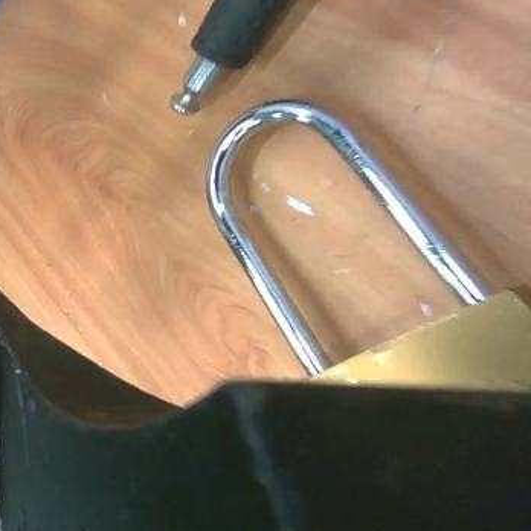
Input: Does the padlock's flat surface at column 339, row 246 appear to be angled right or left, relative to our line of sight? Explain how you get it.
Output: Normal (right, down, forward): x=-0.53, y=0.11, z=-0.84
Result: Left
